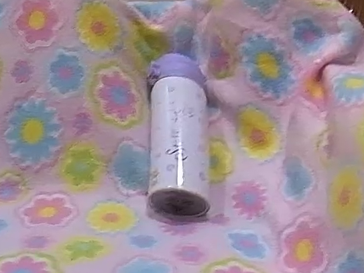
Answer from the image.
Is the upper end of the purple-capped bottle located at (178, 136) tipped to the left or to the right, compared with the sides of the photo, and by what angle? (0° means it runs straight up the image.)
left by 3 degrees

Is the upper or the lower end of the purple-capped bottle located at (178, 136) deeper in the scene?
upper

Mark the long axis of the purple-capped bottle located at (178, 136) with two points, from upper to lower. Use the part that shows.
(171, 53) and (180, 221)

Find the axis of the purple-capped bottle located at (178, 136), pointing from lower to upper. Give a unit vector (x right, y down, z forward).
[0.00, -0.83, 0.56]

